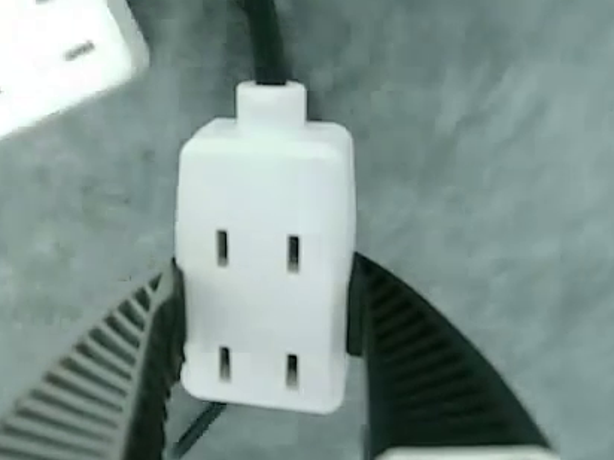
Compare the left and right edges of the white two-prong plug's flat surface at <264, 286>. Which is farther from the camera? Left
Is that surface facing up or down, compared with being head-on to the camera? Down
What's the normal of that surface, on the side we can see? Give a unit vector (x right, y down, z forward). x=-0.12, y=0.29, z=-0.95
